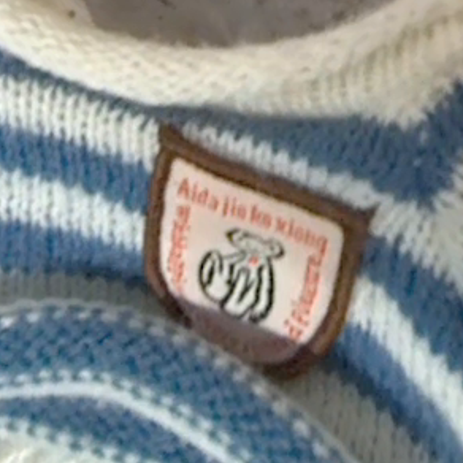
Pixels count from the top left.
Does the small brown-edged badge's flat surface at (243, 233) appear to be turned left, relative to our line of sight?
yes
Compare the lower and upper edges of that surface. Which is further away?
lower
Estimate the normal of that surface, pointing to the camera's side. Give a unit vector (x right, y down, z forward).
[-0.37, 0.64, -0.67]
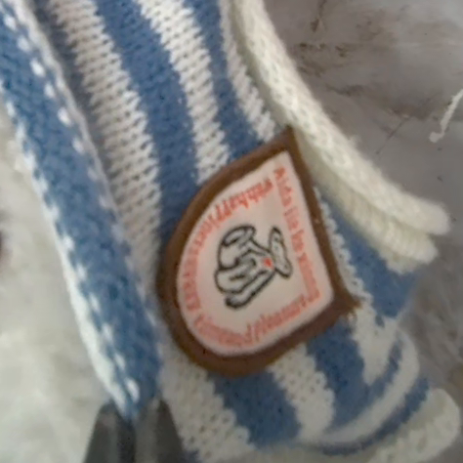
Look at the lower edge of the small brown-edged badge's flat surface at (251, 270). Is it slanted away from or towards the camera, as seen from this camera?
away
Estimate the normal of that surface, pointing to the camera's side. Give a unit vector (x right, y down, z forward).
[0.51, 0.17, -0.85]
